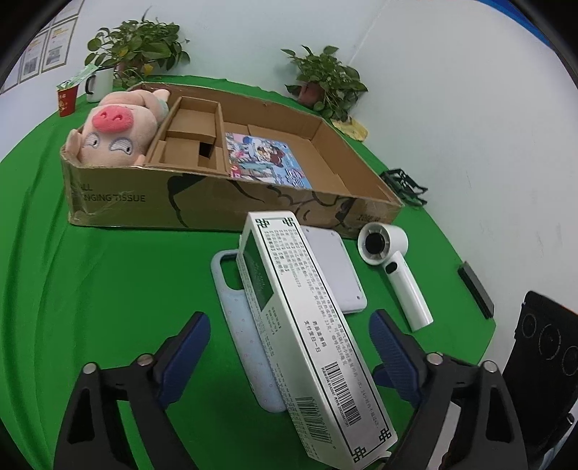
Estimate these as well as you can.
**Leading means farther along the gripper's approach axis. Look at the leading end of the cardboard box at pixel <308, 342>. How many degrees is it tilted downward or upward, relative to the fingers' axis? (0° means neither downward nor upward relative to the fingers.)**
upward by 44 degrees

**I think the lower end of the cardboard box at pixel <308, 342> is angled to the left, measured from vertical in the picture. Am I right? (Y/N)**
N

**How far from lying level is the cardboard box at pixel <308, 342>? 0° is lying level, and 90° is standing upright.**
1 degree

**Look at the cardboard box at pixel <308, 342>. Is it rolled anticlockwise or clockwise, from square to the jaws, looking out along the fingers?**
anticlockwise

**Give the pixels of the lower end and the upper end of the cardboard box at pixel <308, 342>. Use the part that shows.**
<366, 466> and <253, 211>

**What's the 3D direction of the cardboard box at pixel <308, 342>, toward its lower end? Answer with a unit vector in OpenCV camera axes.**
(0.37, 0.77, -0.52)

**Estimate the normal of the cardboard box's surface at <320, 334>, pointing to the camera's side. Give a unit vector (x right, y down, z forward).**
(0.29, -0.62, -0.73)

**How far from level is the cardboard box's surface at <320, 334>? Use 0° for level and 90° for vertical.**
7 degrees

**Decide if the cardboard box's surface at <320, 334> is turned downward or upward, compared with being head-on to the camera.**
upward

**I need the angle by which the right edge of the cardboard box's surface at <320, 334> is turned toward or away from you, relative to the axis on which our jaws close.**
away from me by 16 degrees

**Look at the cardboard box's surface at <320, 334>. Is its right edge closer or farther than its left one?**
farther

